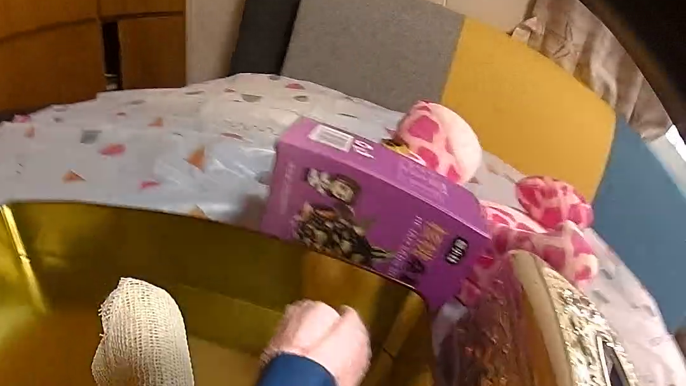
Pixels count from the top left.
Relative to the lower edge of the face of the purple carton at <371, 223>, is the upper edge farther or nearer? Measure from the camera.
Nearer.

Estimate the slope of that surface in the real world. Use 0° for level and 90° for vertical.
86°.

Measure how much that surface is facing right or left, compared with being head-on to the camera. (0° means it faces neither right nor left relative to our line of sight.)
6° left.

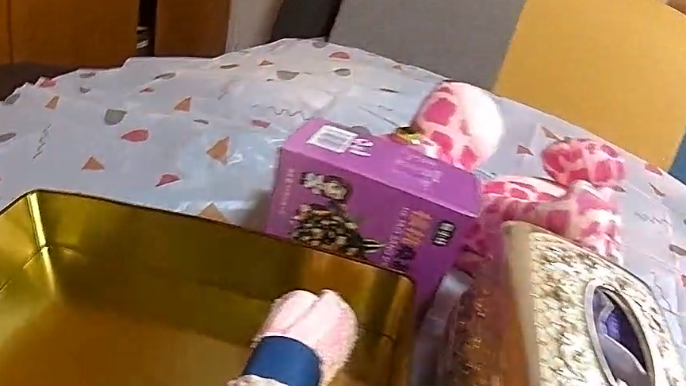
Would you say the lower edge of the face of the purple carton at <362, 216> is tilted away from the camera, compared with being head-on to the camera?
Yep.

